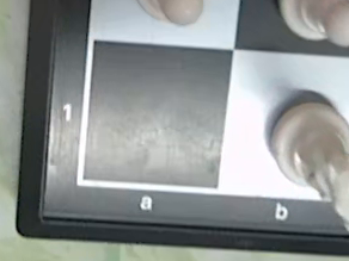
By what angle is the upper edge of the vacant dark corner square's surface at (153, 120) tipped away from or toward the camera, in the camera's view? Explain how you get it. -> Normal (right, down, forward): (0.14, 0.37, -0.92)
Result: 22 degrees toward the camera.
